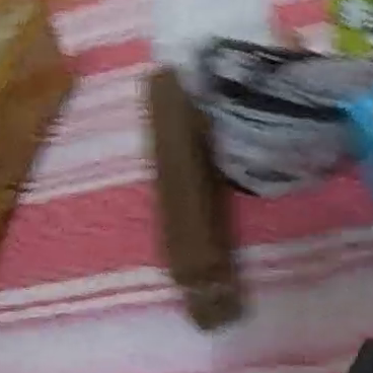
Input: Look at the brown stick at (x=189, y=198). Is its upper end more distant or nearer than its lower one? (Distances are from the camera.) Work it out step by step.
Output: Ends: upper (x=170, y=67); lower (x=218, y=327)
Axis, lower to upper (right, down, forward): [-0.14, -0.73, 0.67]
Result: More distant
